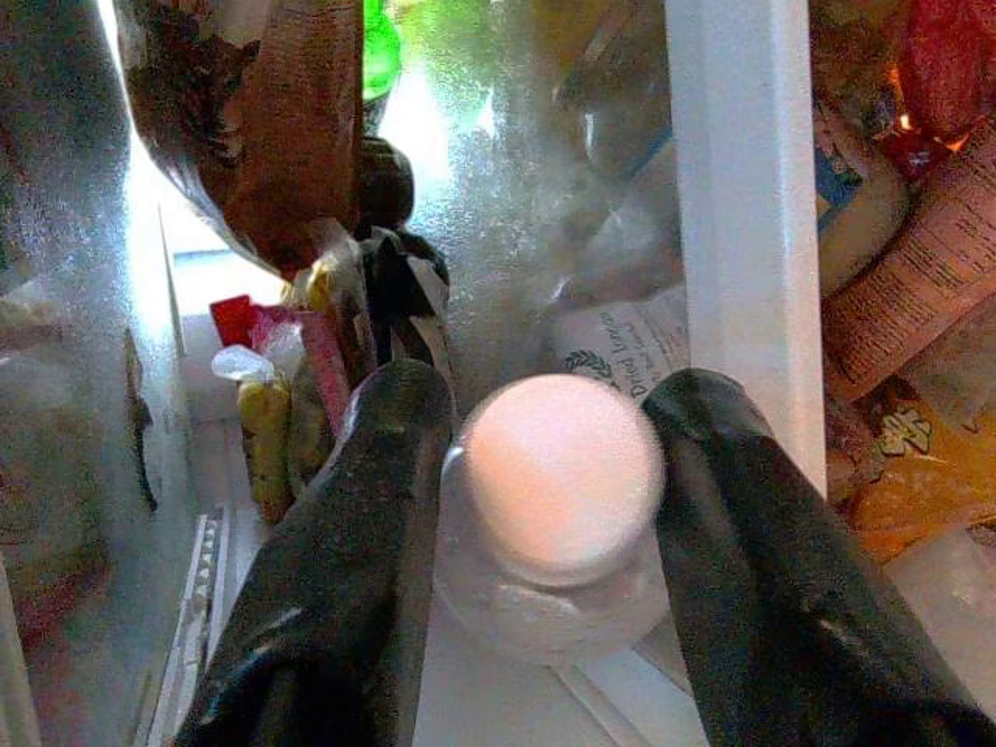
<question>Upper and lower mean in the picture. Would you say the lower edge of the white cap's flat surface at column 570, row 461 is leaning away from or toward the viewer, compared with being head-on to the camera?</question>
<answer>Toward the viewer.</answer>
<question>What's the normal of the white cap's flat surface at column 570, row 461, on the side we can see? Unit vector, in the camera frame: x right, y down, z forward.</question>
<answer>x=-0.08, y=-0.31, z=-0.95</answer>
